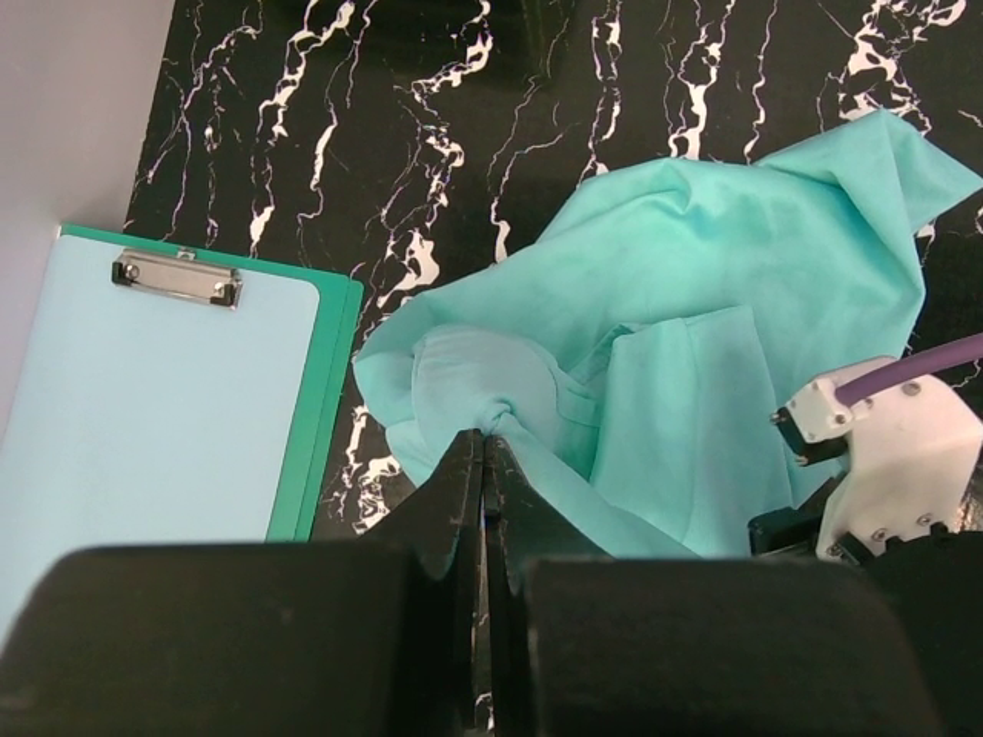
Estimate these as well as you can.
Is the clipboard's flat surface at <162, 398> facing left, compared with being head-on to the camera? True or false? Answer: True
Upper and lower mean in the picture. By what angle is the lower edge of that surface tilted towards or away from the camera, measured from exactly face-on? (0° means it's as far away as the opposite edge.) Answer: 2° towards the camera
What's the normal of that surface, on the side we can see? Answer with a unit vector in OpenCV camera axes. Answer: x=-0.14, y=-0.06, z=-0.99
